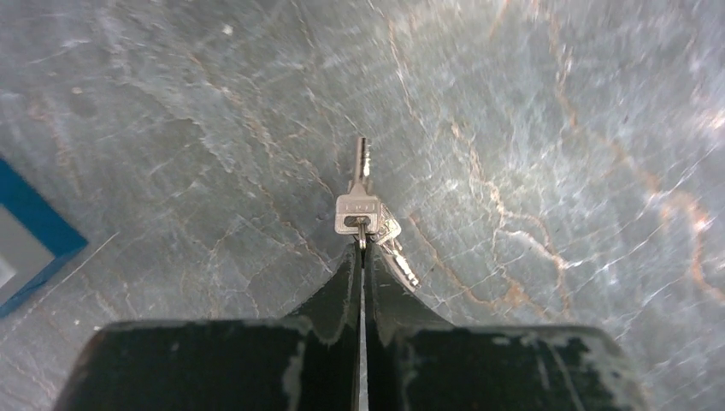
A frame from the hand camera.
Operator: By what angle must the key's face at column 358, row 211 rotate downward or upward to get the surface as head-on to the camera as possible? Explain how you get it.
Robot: Normal (right, down, forward): [-0.29, -0.14, -0.95]
Result: Turn it downward by 8°
